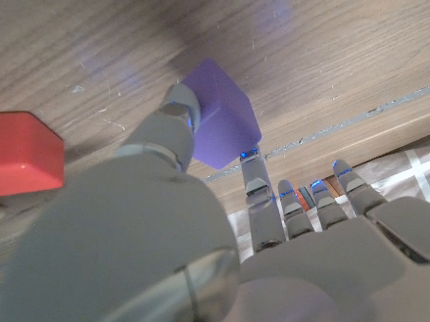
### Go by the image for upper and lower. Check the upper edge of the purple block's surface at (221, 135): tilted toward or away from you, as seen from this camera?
toward me

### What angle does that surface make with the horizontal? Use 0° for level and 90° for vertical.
20 deg

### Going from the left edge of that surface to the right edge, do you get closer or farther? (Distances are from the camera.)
farther

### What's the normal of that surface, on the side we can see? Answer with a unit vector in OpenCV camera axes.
x=0.11, y=0.70, z=-0.70

